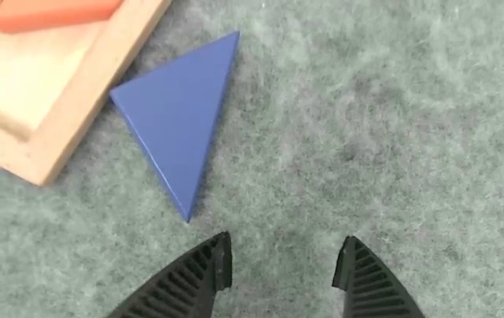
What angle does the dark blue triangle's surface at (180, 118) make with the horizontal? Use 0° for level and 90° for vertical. 2°
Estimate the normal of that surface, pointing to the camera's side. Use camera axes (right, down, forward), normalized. (0.25, -0.06, -0.97)
